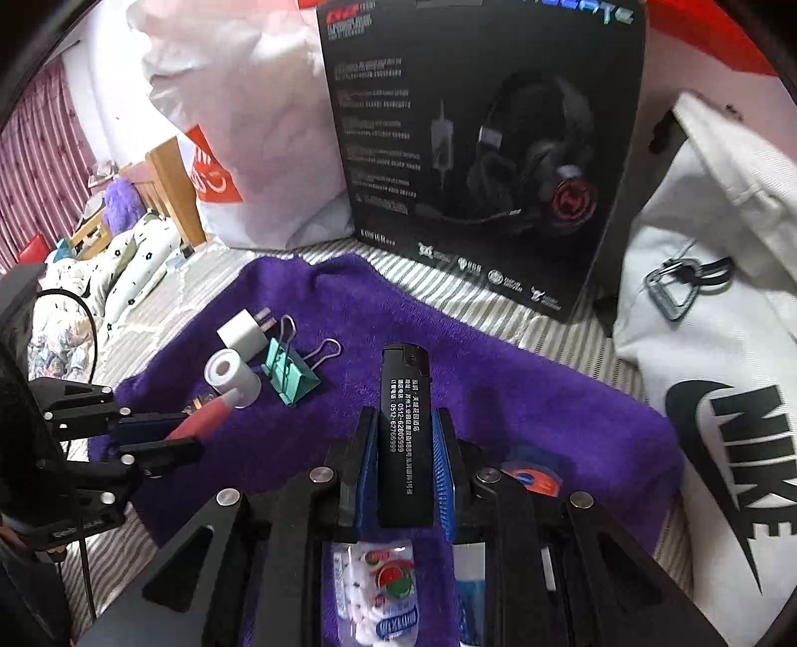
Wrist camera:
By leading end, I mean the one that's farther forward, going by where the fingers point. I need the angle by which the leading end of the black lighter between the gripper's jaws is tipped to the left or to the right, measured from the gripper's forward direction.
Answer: Right by 2°.
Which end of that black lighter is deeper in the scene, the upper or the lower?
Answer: Upper.
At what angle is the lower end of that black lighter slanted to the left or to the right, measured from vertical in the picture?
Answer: Left by 2°.
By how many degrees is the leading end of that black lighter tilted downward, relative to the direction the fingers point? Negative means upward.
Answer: -37
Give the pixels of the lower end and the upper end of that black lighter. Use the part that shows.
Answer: (401, 527) and (408, 343)
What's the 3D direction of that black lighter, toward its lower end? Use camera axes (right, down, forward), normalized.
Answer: (-0.05, 0.75, -0.66)
